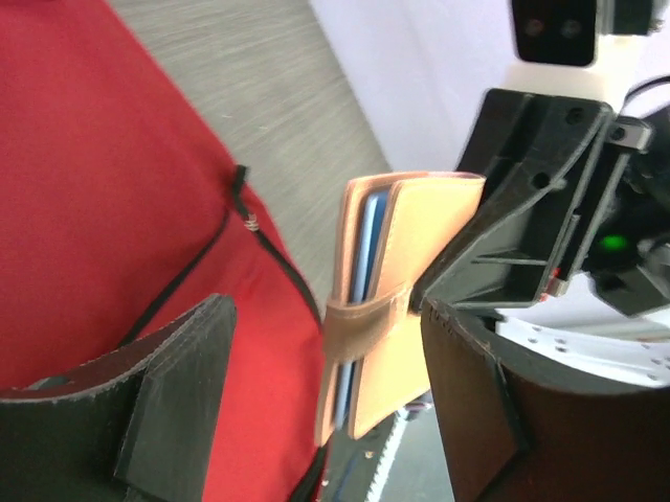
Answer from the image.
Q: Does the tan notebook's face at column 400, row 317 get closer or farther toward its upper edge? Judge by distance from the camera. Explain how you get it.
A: Normal (right, down, forward): (0.66, 0.24, -0.71)
Result: closer
